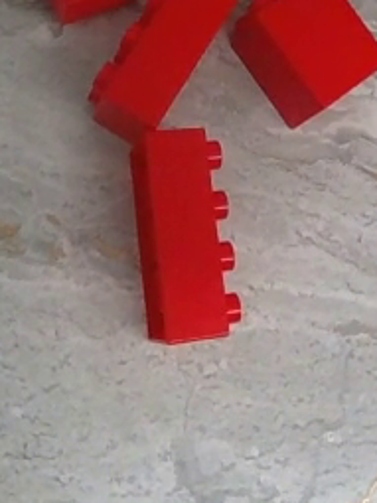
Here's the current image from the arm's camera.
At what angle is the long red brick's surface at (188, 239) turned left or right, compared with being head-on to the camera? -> 10 degrees right
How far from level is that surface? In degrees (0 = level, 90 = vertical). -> 3 degrees
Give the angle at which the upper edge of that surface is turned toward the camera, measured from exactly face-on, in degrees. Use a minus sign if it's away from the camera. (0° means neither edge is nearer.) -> -4
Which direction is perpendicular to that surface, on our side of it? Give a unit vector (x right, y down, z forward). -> (0.17, -0.05, -0.98)
